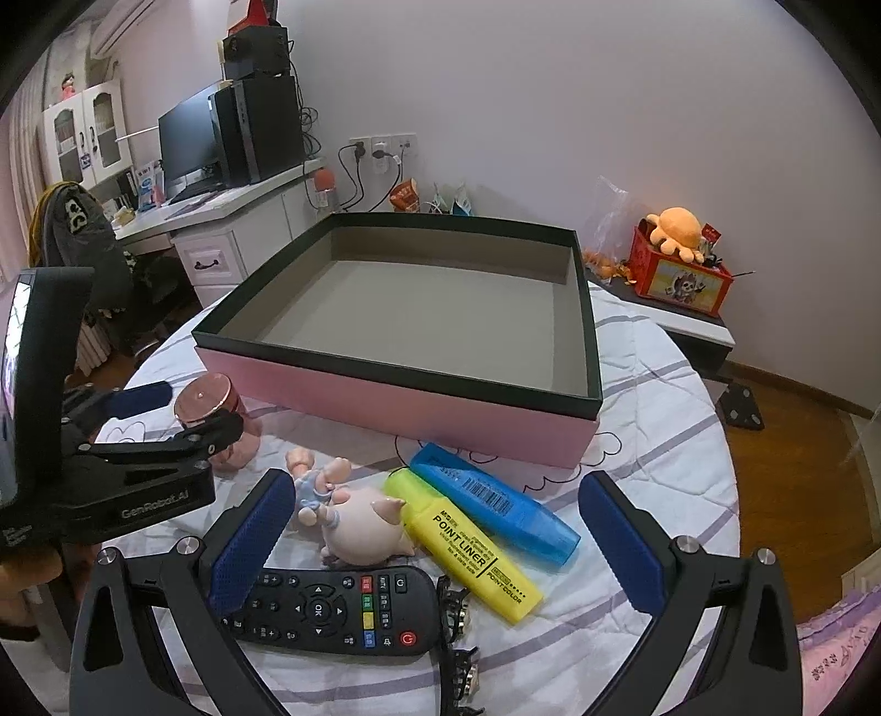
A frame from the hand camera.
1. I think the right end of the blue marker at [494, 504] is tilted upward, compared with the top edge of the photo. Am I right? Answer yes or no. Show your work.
Ends: right [571, 555]; left [419, 450]
Result: no
